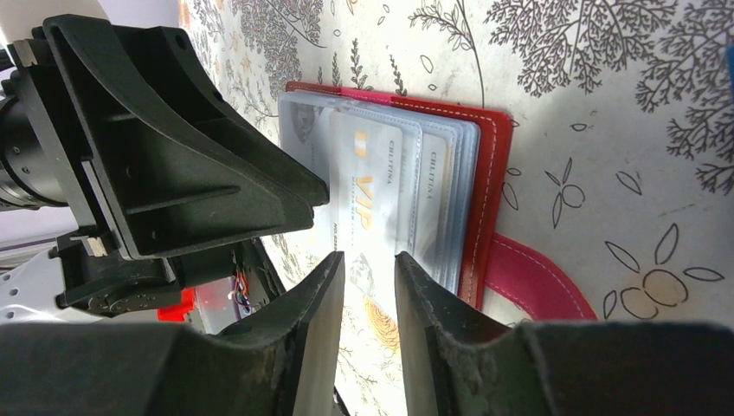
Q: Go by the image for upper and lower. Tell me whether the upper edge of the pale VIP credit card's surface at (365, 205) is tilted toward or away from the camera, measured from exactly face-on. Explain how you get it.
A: Normal (right, down, forward): [-0.80, 0.24, -0.55]
Result: Toward
